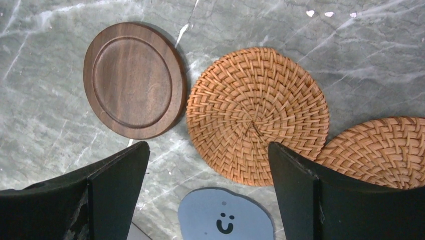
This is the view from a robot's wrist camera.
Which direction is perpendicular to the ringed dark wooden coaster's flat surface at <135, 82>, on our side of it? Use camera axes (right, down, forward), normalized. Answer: x=-0.27, y=0.25, z=-0.93
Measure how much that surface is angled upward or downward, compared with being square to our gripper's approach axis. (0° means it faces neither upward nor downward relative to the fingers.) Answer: upward by 35 degrees
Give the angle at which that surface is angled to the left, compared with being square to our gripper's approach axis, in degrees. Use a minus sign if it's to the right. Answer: 17
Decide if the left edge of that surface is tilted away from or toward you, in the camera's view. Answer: away from me
